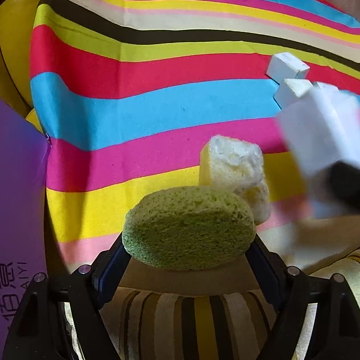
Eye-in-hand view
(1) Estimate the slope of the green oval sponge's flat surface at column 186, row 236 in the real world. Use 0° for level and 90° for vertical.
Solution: 51 deg
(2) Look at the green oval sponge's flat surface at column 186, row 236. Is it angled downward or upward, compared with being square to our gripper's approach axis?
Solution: Downward
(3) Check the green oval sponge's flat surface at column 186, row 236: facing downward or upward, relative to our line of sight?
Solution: Downward
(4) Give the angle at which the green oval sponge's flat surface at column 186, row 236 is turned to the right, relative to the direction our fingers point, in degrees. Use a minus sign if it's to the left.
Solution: 1
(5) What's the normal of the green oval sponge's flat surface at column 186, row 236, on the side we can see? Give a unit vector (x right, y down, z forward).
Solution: [-0.02, 0.57, -0.82]
